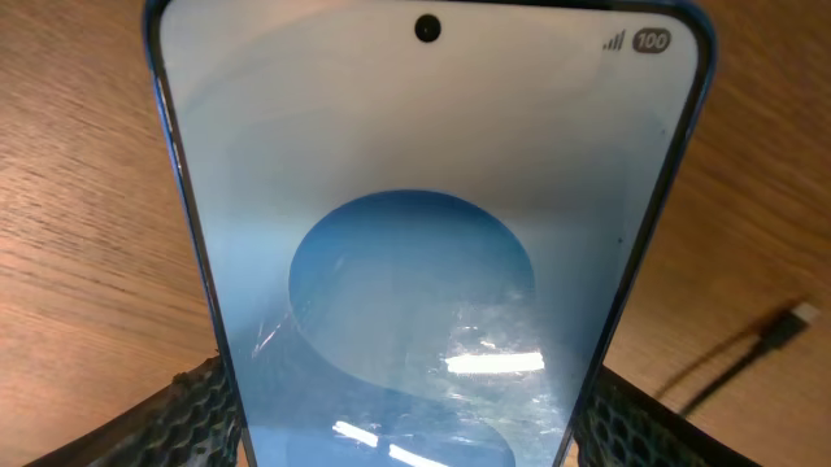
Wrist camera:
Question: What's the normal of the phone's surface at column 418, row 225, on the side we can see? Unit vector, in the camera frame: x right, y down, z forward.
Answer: x=-0.02, y=0.45, z=-0.89

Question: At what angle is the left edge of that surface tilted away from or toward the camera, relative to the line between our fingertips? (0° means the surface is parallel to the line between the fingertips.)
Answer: 1 degree away.

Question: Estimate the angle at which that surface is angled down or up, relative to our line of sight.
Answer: 26 degrees down.

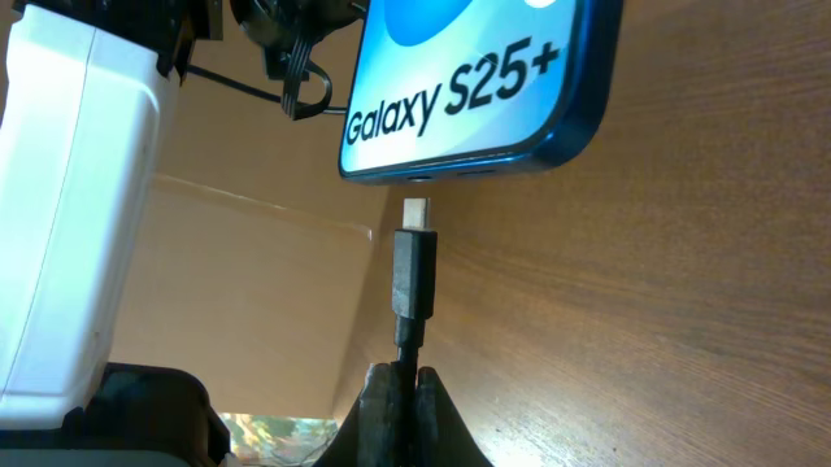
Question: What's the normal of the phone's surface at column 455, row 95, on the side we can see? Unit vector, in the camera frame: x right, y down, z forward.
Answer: x=-0.77, y=-0.19, z=-0.61

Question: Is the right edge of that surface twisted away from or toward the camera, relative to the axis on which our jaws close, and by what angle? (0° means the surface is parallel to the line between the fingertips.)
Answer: 51 degrees toward.

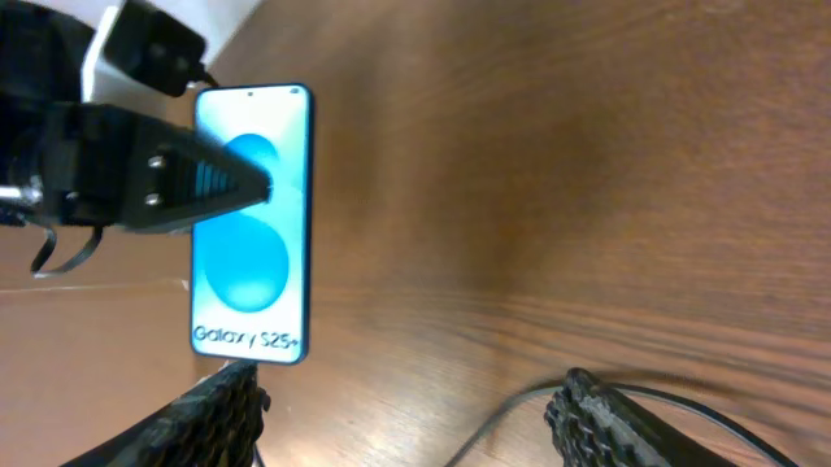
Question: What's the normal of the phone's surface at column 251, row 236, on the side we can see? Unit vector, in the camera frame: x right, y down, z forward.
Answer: x=-0.23, y=0.03, z=-0.97

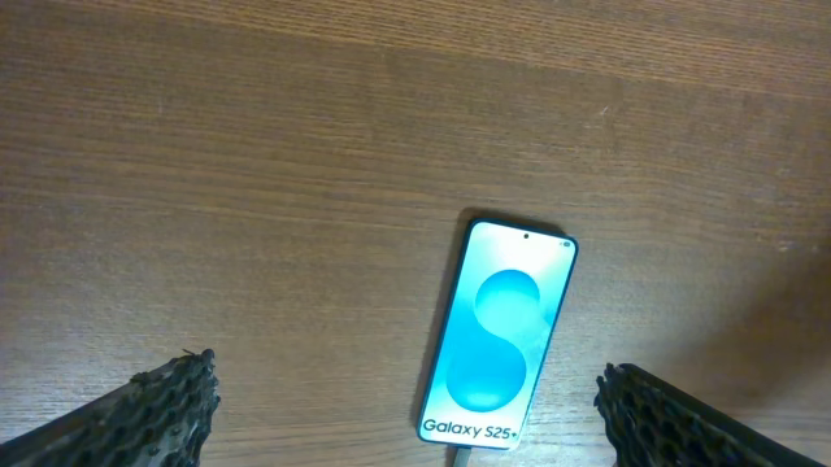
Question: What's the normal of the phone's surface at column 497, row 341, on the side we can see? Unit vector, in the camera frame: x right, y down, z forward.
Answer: x=0.14, y=0.19, z=-0.97

